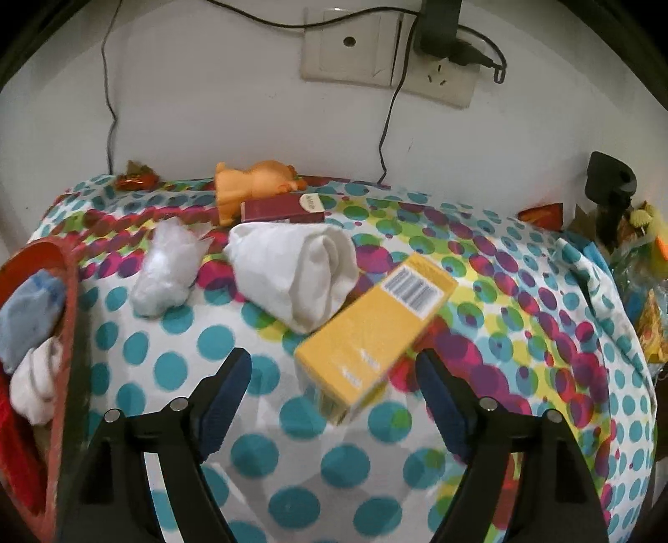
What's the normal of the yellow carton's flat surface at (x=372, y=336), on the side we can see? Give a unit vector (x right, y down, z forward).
(0.09, -0.67, -0.74)

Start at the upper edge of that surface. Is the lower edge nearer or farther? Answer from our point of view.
Nearer

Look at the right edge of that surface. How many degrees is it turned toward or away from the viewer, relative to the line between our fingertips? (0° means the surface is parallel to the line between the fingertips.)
5° away from the viewer

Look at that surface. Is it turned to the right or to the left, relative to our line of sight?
To the right

